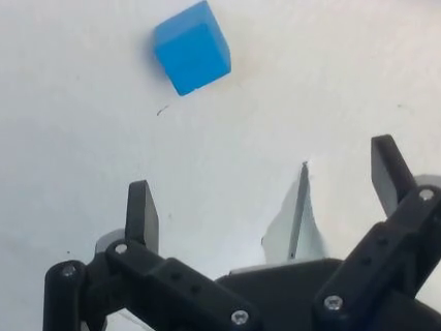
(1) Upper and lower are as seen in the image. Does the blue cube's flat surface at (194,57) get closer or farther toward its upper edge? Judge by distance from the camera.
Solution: closer
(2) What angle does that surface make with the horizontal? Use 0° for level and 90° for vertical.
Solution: 2 degrees
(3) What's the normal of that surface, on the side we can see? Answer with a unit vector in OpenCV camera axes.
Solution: (0.00, 0.54, -0.84)
